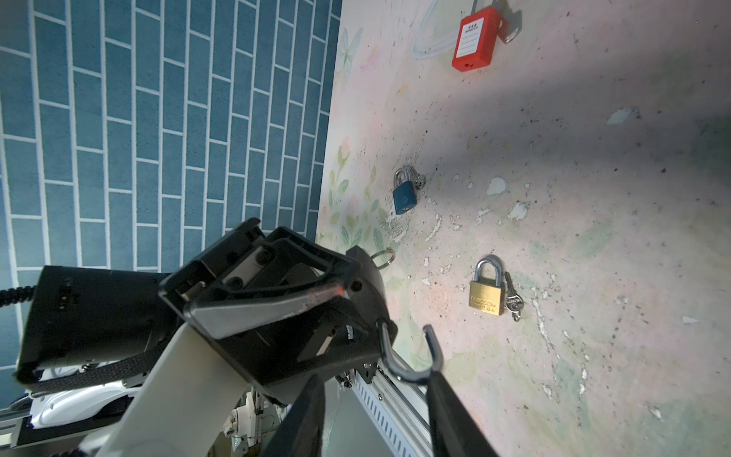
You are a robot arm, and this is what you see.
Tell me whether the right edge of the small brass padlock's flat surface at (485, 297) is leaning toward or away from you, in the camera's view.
toward

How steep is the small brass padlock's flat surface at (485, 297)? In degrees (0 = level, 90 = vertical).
3°

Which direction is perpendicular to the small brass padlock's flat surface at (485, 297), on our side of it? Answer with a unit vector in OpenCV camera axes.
[-0.82, -0.10, -0.56]

